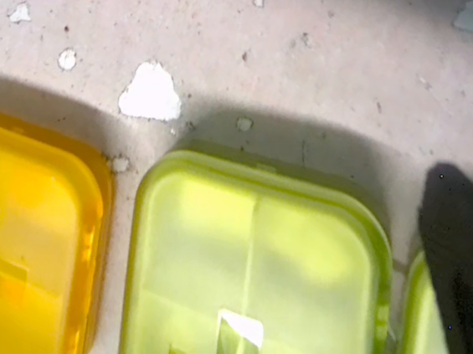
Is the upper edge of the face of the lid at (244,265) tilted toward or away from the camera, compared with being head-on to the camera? toward the camera
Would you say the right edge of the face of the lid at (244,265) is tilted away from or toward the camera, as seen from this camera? toward the camera
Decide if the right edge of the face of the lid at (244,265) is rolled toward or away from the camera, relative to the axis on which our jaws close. toward the camera
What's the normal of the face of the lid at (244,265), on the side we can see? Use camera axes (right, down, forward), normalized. [-0.26, 0.33, -0.91]
